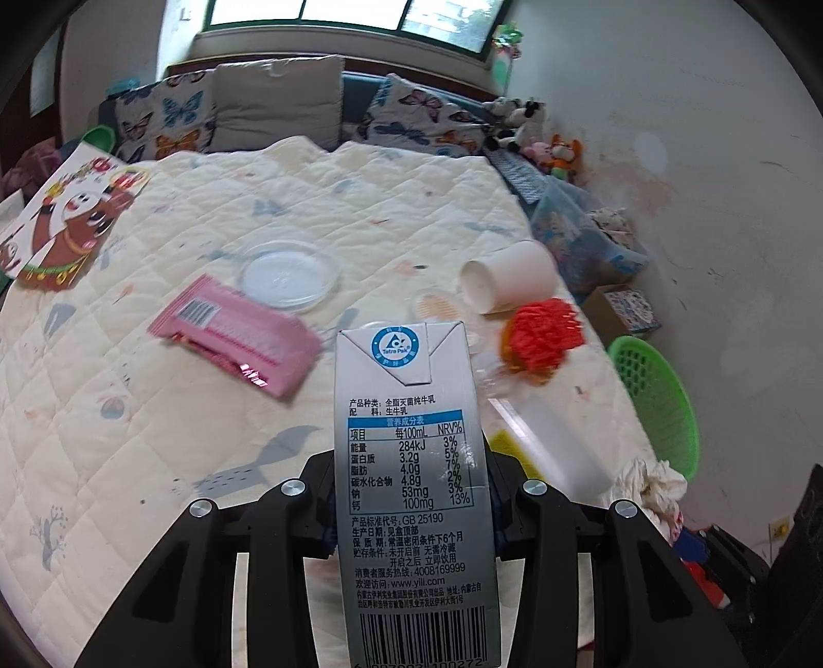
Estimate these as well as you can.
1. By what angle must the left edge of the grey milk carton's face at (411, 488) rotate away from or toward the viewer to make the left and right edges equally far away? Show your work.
Normal (right, down, forward): (-0.02, -0.46, -0.89)
Result: Turn it toward the viewer by 1 deg.
